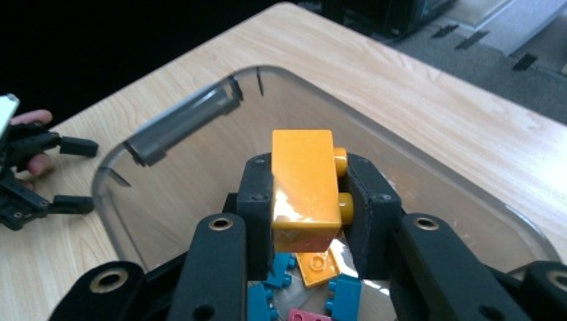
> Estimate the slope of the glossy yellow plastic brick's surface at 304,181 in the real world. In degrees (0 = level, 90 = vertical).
6°
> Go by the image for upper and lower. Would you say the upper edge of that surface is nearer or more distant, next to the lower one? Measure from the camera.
more distant
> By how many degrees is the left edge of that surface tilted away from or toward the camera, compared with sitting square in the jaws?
1° away
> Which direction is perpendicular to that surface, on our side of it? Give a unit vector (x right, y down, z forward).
(-0.01, -0.56, -0.83)
